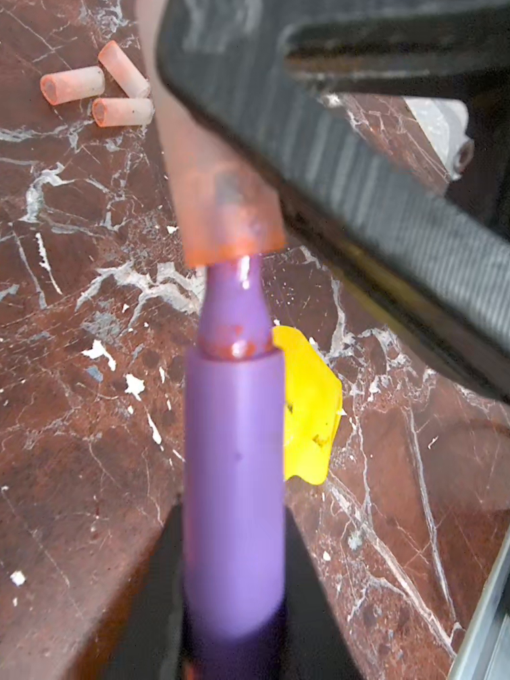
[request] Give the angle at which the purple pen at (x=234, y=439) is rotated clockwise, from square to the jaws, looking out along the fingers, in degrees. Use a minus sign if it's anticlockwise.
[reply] -3
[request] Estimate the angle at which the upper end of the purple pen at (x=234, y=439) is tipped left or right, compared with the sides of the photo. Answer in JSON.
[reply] {"direction": "left", "degrees": 3}
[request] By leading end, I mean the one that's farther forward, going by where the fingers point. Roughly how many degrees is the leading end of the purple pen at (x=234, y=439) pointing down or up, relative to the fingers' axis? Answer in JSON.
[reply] {"direction": "up", "degrees": 66}
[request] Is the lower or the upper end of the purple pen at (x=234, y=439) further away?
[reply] lower
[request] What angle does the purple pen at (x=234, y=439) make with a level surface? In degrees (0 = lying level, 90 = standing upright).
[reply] 26°
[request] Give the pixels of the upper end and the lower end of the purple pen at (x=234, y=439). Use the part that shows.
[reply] (x=226, y=255) and (x=246, y=678)
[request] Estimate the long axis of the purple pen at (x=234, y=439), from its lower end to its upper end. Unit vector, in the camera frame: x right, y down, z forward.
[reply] [-0.04, -0.98, -0.19]
